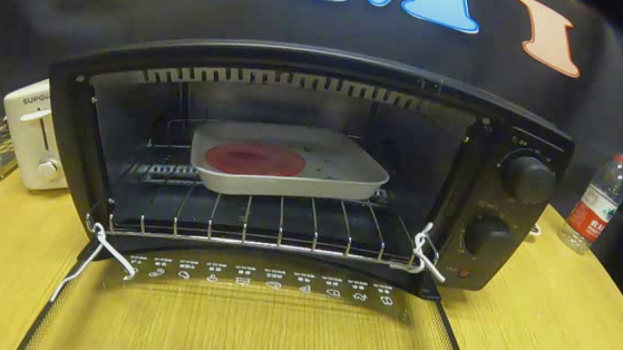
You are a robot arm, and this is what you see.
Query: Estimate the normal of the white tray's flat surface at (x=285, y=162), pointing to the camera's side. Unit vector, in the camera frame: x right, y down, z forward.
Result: [0.15, -0.87, -0.47]
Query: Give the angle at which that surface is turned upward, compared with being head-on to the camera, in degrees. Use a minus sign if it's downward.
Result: 64
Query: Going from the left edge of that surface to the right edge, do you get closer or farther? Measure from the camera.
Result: Farther
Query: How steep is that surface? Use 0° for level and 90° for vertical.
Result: 8 degrees
